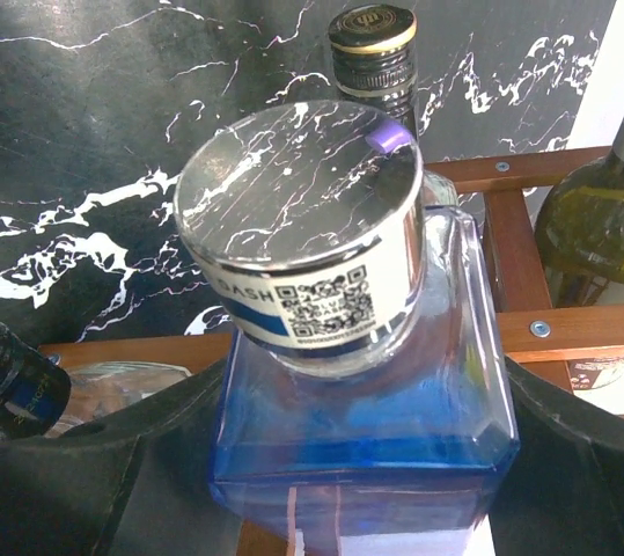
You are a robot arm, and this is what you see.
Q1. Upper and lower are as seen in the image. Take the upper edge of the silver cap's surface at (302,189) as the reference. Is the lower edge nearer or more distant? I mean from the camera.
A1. Nearer.

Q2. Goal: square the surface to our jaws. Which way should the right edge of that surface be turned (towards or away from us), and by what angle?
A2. Turn it 4 degrees away from us.

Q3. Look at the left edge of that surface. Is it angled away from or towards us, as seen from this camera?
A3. Away.

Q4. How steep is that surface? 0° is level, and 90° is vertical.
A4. 84 degrees.

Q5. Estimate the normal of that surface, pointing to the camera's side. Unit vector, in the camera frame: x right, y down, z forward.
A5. (-0.17, -0.56, -0.81)

